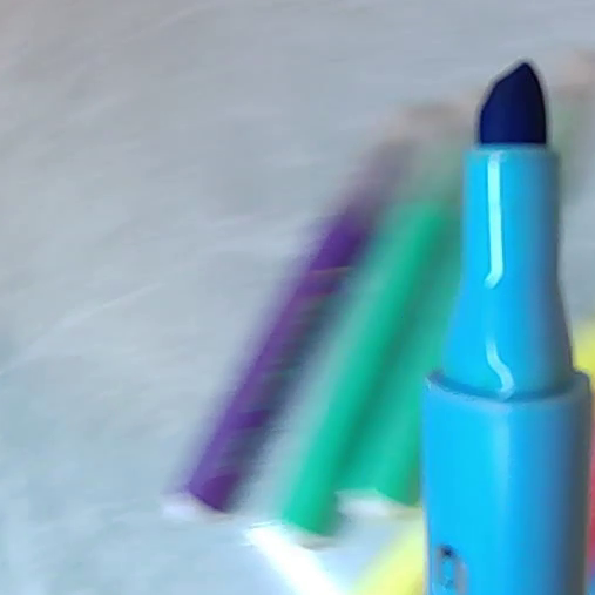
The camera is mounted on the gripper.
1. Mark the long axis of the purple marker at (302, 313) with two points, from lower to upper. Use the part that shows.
(192, 526) and (422, 101)
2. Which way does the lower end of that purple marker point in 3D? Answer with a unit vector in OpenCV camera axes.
(-0.49, 0.87, -0.11)
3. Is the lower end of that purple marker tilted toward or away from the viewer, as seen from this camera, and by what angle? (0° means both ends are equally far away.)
6° toward the viewer
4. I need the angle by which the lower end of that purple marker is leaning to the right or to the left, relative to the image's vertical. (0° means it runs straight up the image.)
28° to the left
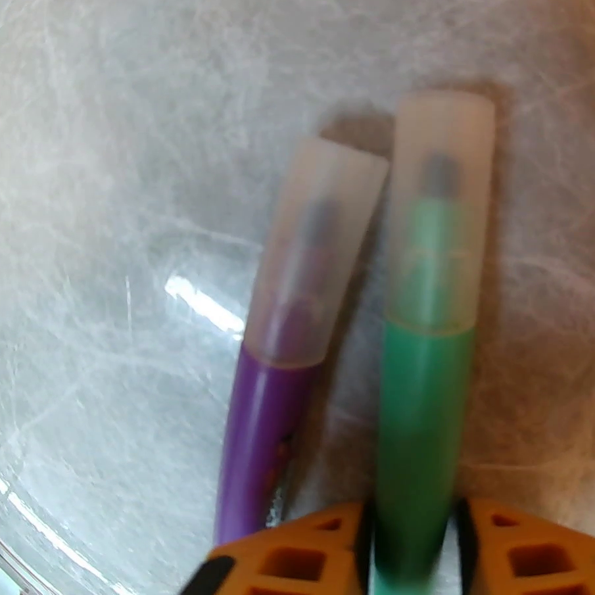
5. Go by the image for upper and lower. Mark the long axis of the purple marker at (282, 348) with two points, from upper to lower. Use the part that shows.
(349, 146) and (235, 549)
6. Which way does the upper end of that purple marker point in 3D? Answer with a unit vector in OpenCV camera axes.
(0.29, -0.94, -0.16)
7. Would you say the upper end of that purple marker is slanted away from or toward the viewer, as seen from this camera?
toward the viewer
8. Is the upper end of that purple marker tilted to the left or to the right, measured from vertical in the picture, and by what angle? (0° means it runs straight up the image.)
16° to the right
